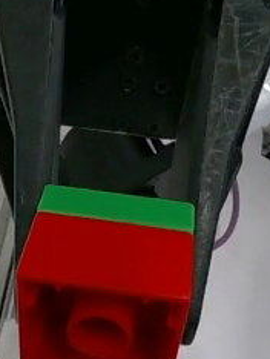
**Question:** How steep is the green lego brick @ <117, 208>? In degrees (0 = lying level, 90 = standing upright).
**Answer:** 24 degrees

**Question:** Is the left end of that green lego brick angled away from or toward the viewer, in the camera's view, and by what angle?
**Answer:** 0 degrees

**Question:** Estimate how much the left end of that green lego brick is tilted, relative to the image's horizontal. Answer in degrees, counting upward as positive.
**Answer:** 7

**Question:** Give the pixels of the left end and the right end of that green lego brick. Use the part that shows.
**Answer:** <39, 198> and <195, 218>

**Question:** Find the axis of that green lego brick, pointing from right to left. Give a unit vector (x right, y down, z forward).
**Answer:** [-0.99, -0.13, -0.02]

